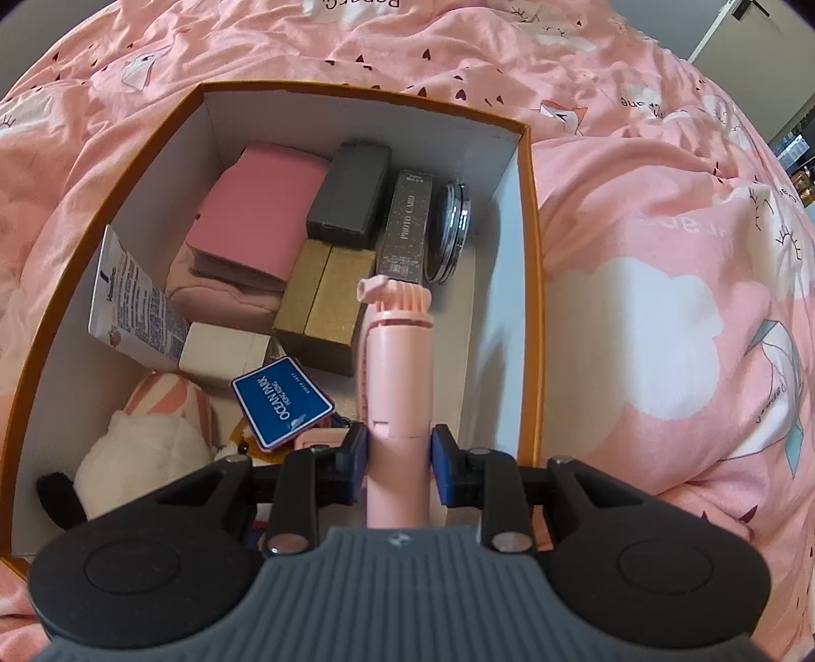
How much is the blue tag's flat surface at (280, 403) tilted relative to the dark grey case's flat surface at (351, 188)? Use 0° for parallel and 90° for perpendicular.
26°
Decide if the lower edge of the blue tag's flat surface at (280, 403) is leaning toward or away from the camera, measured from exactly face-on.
toward the camera
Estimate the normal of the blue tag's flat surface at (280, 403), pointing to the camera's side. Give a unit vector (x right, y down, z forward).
[0.00, -0.71, -0.70]
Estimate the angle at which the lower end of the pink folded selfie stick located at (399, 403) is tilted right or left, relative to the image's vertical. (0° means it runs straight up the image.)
0°
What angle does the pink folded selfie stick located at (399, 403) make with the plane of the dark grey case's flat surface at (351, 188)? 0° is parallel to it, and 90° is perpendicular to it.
11°
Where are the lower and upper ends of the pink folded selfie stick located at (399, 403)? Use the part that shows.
(398, 528) and (400, 277)
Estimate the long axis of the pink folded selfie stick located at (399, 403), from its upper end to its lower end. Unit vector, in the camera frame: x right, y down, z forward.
[0.00, 0.99, -0.15]
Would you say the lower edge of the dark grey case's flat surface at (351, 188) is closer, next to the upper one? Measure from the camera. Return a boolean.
true
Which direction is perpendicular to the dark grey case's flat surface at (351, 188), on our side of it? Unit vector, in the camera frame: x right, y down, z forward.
[0.08, -0.33, -0.94]
